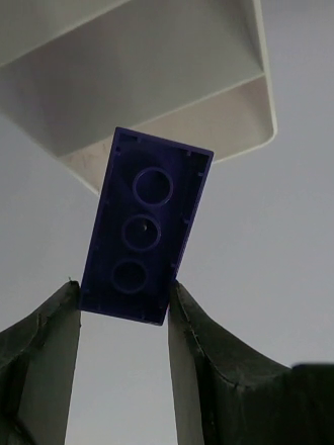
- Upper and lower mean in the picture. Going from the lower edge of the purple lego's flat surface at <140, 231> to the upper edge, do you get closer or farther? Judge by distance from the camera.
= closer
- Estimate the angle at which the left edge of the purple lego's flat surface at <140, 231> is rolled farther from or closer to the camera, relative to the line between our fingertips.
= closer by 2 deg
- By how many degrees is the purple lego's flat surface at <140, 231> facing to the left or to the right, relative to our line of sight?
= right by 2 deg
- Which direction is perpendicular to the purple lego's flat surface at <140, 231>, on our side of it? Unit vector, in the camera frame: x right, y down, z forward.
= (0.09, 0.26, -0.96)
